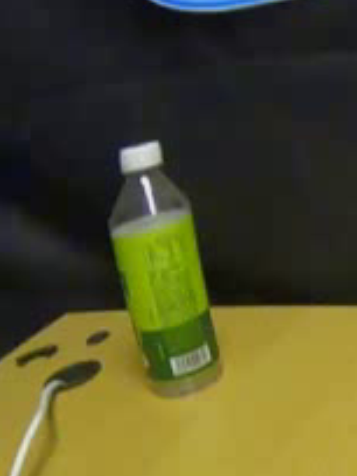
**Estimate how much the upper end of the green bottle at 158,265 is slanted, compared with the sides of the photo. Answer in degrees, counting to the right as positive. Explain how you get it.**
Ends: upper 139,142; lower 188,389
Result: -11

